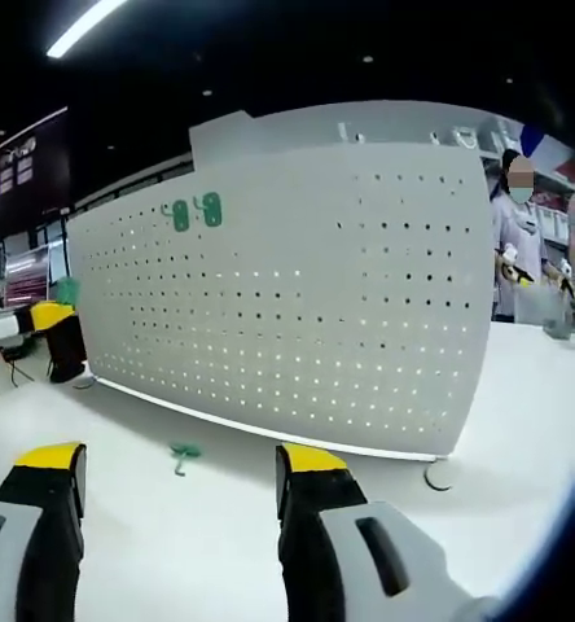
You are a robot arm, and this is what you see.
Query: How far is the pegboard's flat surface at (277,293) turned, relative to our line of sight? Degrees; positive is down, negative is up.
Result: 10
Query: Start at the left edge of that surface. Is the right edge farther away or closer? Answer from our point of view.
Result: Closer
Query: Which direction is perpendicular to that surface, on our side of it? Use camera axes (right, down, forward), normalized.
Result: [-0.27, 0.22, -0.94]
